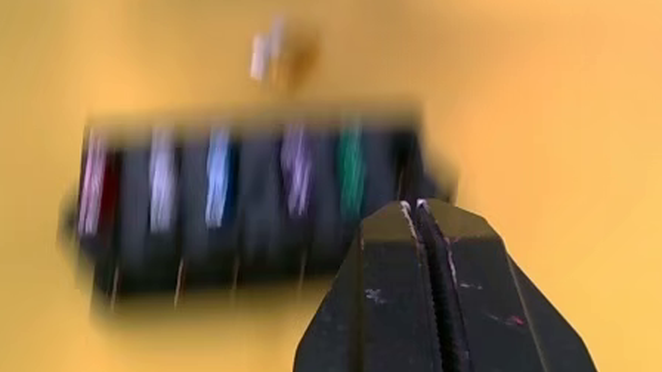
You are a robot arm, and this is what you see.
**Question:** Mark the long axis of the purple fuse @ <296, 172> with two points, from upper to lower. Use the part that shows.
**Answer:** <294, 127> and <298, 216>

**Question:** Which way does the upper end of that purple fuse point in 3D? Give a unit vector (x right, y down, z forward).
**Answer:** [-0.07, -0.94, 0.34]

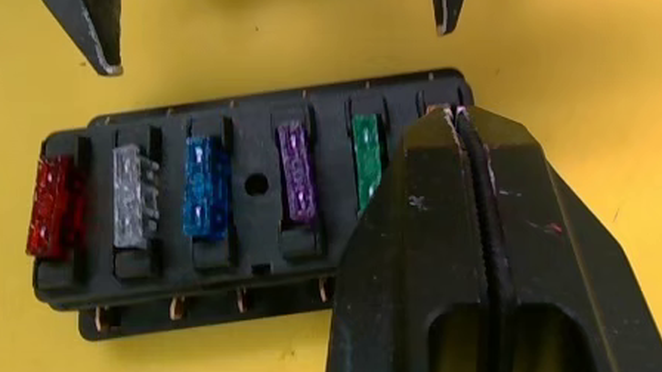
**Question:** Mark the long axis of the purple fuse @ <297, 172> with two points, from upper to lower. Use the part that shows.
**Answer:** <289, 122> and <306, 222>

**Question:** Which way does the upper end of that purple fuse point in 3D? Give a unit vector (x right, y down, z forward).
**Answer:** [-0.18, -0.96, 0.21]

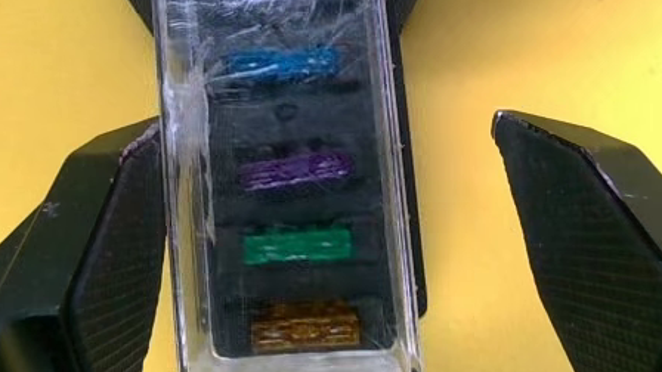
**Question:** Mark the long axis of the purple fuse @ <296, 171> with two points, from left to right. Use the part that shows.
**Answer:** <240, 180> and <352, 161>

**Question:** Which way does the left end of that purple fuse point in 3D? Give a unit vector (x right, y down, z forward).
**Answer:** [-0.99, 0.16, -0.01]

